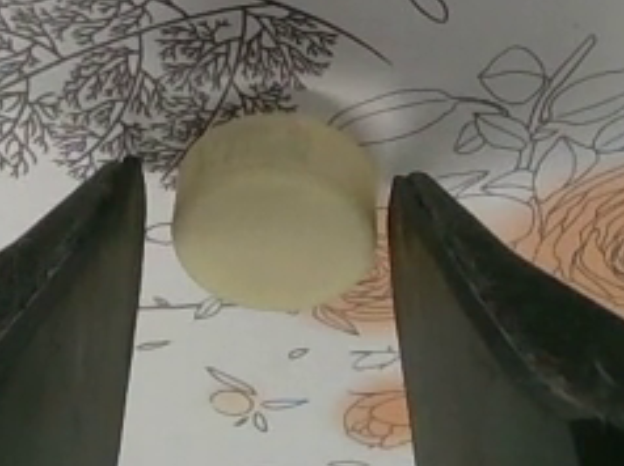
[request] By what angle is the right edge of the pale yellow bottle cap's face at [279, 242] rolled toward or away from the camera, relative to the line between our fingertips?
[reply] 5 degrees toward the camera
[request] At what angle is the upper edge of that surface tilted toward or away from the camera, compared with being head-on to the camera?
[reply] 42 degrees toward the camera
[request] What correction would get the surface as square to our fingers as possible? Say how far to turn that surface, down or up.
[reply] Turn it 18 degrees down
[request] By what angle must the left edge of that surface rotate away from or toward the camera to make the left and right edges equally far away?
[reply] Turn it 7 degrees toward the camera
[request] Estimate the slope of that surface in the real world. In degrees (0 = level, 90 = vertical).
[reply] 4 degrees
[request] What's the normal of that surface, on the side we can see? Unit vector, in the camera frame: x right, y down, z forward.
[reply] [-0.06, 0.67, -0.74]
